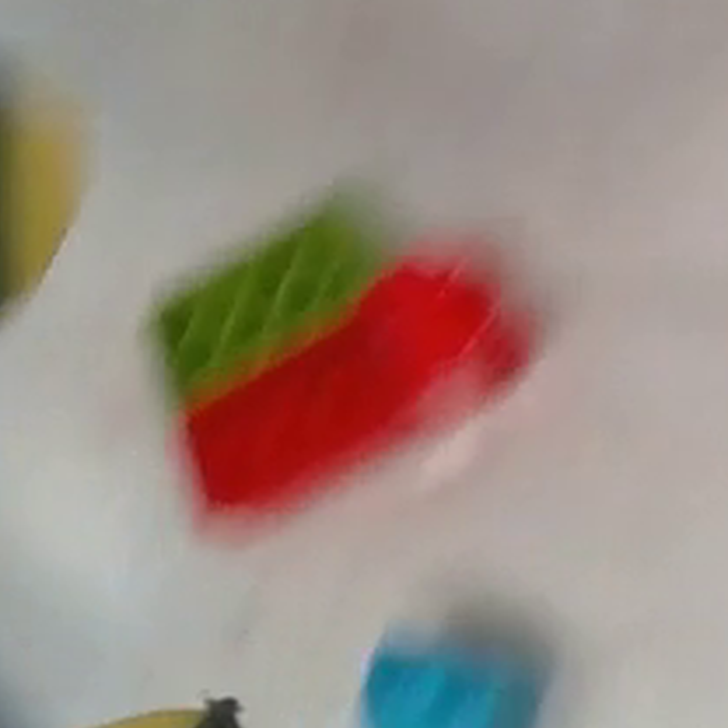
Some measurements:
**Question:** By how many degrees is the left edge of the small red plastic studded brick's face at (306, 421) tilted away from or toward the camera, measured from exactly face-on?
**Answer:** 33 degrees away from the camera.

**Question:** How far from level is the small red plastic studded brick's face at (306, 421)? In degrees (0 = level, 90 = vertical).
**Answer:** 2 degrees.

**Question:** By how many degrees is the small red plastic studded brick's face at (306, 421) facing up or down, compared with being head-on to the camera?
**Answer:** 11 degrees up.

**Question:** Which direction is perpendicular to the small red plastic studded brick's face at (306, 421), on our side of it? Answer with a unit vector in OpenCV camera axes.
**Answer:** (-0.50, -0.20, -0.84)

